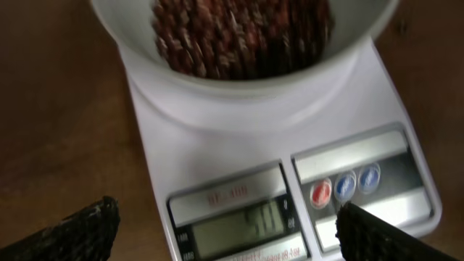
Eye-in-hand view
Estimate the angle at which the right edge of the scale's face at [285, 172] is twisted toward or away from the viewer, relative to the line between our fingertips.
0 deg
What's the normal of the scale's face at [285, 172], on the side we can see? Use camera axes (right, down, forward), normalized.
x=-0.01, y=-0.11, z=-0.99
